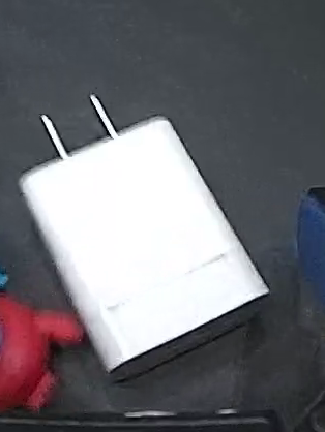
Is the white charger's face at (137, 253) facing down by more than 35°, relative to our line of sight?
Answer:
no
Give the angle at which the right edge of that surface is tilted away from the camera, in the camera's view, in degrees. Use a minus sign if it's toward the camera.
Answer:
-3
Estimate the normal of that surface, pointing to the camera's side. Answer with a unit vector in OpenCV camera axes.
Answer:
x=-0.02, y=-0.38, z=-0.93
